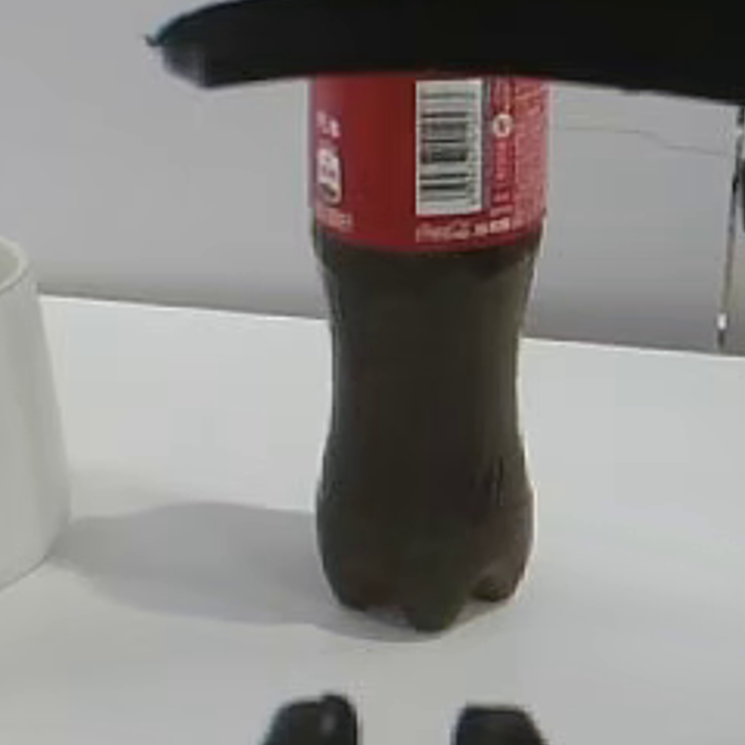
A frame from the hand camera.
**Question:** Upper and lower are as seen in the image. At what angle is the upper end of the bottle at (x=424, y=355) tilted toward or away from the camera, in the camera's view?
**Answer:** Toward by 24 deg.

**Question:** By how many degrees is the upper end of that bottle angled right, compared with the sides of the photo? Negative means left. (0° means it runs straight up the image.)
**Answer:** 1

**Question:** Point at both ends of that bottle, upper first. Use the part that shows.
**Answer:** (x=429, y=76) and (x=419, y=631)

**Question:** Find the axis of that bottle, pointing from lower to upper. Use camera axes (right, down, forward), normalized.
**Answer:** (0.00, -0.92, -0.40)

